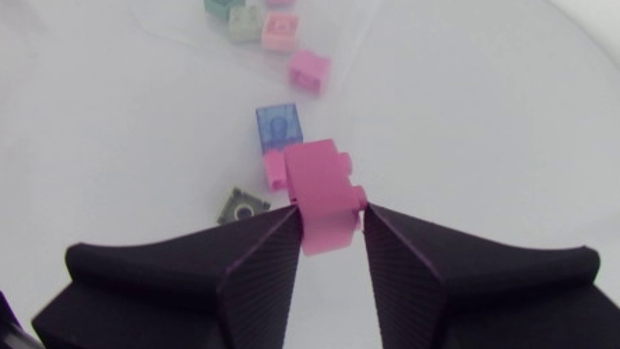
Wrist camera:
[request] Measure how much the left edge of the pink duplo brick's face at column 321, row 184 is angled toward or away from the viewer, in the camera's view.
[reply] 4° away from the viewer
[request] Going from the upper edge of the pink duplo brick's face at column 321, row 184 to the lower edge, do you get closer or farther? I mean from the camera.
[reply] Closer
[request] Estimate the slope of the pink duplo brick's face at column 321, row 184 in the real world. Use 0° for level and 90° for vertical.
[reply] 11°
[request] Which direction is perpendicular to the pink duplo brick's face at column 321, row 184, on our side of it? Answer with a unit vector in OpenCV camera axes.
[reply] (-0.10, -0.33, -0.94)
